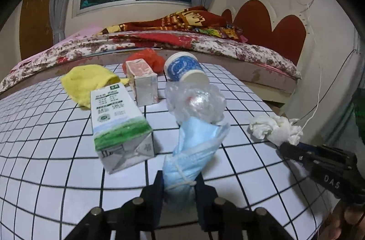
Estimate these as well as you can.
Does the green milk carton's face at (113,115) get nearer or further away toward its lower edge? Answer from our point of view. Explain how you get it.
Normal (right, down, forward): x=0.10, y=-0.80, z=-0.59
Result: Nearer.
